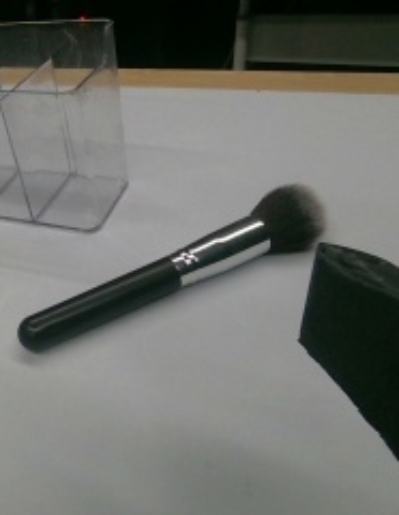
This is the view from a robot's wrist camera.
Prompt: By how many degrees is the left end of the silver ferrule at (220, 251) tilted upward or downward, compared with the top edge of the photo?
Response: 24° down.

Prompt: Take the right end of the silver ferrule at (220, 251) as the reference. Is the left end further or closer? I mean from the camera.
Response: Closer.

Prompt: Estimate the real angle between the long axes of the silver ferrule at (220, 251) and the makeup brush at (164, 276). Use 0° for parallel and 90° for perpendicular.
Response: 1°.

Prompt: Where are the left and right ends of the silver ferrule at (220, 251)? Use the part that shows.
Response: (175, 271) and (266, 230)

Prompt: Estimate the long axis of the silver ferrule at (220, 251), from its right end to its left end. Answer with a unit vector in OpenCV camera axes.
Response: x=-0.83, y=0.39, z=-0.40

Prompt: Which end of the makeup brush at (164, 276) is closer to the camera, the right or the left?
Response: Left.

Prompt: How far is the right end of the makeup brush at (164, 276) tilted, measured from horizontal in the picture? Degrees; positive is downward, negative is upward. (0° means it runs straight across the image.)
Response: -24

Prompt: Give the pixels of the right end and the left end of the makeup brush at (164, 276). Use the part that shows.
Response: (321, 207) and (20, 339)

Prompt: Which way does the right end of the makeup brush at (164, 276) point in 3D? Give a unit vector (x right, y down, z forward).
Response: x=0.84, y=-0.38, z=0.39

